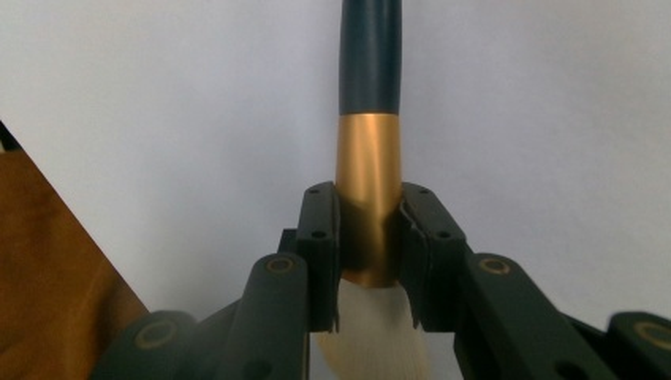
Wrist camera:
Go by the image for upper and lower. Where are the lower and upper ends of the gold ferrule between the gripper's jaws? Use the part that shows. <370, 287> and <367, 114>
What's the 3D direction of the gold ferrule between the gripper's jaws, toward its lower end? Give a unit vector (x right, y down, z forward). [0.03, 0.99, 0.12]
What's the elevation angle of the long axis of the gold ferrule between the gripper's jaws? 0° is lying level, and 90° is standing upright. 5 degrees
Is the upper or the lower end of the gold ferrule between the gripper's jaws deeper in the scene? Lower
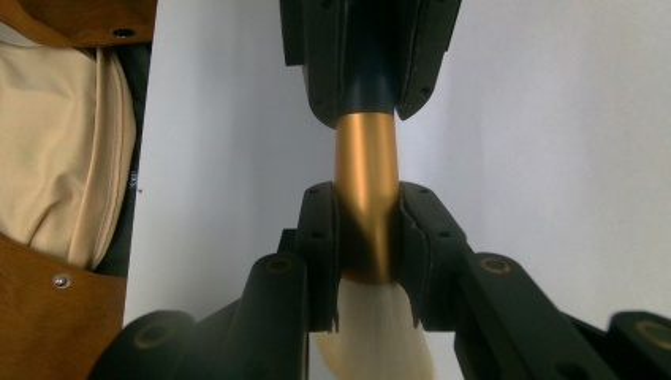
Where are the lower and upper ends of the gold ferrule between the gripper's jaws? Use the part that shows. <370, 282> and <364, 113>
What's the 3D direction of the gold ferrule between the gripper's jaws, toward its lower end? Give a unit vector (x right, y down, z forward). [0.03, 1.00, -0.09]
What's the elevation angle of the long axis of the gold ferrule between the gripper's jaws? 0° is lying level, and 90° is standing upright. 1 degree
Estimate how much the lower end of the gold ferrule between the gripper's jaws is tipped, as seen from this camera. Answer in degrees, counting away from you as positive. -4
